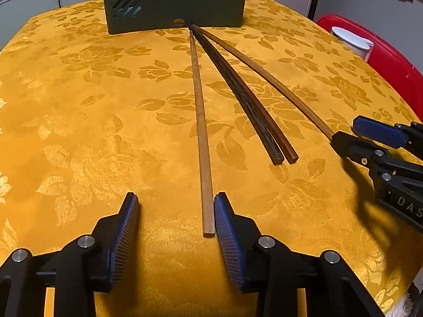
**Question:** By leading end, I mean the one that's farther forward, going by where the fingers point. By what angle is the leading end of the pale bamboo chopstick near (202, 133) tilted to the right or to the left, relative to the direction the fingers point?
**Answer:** Right by 2 degrees

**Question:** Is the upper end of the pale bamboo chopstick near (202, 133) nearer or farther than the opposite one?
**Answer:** Farther

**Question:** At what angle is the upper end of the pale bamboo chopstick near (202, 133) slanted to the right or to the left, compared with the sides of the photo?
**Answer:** Left by 5 degrees

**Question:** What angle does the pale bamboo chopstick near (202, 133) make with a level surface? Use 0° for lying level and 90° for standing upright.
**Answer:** 0 degrees

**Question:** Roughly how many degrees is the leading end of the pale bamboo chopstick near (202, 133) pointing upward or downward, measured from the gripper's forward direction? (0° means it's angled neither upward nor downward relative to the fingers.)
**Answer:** Up by 34 degrees

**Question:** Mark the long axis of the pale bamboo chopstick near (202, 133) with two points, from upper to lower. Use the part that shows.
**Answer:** (191, 30) and (209, 237)

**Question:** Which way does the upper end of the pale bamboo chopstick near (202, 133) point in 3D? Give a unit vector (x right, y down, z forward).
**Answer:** (-0.08, -0.80, 0.59)

